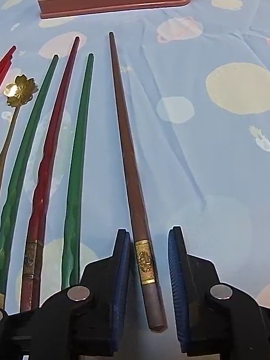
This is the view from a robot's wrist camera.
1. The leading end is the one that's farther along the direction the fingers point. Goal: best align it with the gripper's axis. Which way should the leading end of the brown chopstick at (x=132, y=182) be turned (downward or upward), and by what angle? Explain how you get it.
Ends: upper (x=110, y=32); lower (x=158, y=331)
Axis, lower to upper (right, down, forward): x=-0.14, y=-0.82, z=0.56
Fingers: x=0.05, y=-0.29, z=0.95
Result: turn it down by 39 degrees
